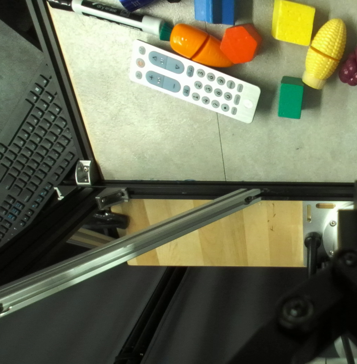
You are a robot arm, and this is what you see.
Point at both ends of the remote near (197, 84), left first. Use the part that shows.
(128, 57) and (256, 108)
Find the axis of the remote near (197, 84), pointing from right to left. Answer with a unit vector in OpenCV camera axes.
[-0.91, -0.35, 0.21]
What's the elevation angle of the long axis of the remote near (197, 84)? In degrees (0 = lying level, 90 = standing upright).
2 degrees.
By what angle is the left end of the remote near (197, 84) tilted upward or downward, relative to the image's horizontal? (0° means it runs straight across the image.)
22 degrees up.
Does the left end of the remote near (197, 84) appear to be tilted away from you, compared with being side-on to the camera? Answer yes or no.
Yes.
